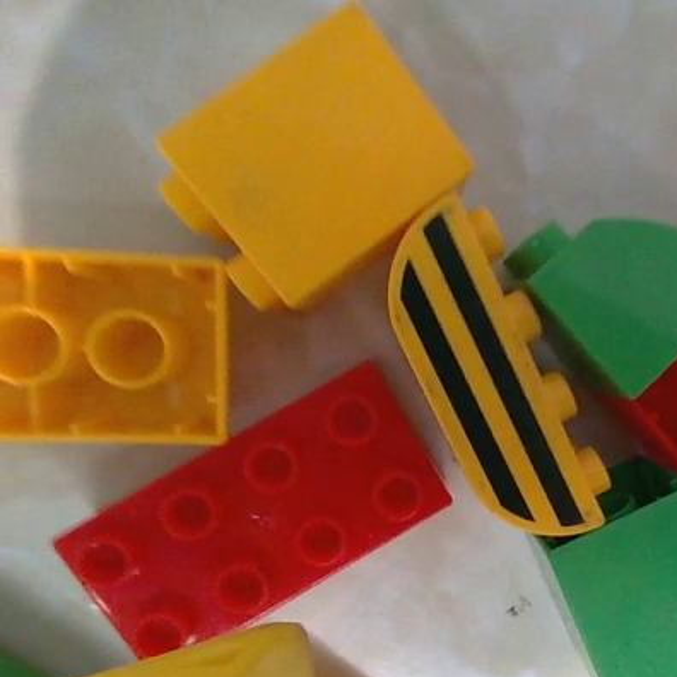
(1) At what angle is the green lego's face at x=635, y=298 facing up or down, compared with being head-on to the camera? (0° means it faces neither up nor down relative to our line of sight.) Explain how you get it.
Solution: Normal (right, down, forward): [-0.08, 0.00, -1.00]
Result: Up by 3°
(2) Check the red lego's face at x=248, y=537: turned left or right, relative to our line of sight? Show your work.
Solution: Normal (right, down, forward): [-0.07, -0.01, -1.00]
Result: Left
